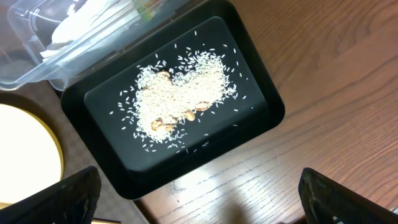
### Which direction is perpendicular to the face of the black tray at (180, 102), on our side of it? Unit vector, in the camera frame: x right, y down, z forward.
x=-0.01, y=0.16, z=-0.99

